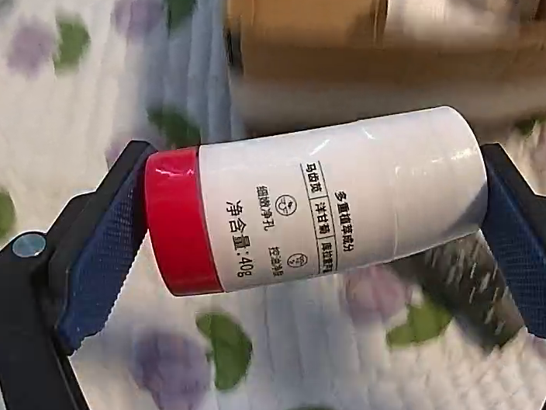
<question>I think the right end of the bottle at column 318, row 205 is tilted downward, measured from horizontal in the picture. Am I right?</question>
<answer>No</answer>
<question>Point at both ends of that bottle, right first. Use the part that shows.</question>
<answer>column 483, row 160 and column 149, row 234</answer>
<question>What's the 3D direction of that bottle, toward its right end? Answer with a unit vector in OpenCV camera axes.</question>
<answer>(0.98, -0.20, 0.03)</answer>
